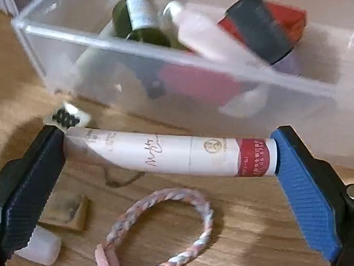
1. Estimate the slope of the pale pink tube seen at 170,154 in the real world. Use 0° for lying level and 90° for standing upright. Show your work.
Ends: right 277,158; left 64,142
Axis, left to right (right, down, forward): x=1.00, y=0.07, z=-0.07
Up: x=-0.10, y=-0.53, z=-0.84
Result: 4°
